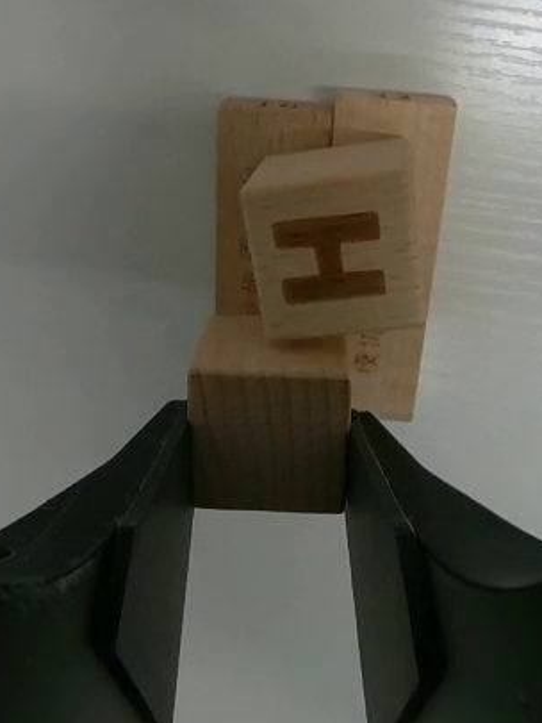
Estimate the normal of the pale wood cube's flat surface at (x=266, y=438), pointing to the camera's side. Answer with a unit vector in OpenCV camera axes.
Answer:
[-0.05, 0.44, -0.90]
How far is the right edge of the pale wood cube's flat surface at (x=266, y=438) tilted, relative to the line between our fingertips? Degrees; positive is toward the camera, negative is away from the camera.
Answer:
3
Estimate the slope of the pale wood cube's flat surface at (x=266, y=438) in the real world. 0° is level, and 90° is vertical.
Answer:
6 deg
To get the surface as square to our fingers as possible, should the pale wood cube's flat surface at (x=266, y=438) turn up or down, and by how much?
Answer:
turn it down by 27 deg
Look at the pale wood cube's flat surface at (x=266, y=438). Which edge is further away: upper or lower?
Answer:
lower
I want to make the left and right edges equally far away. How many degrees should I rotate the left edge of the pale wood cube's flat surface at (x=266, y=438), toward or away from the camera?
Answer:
turn it toward the camera by 4 deg
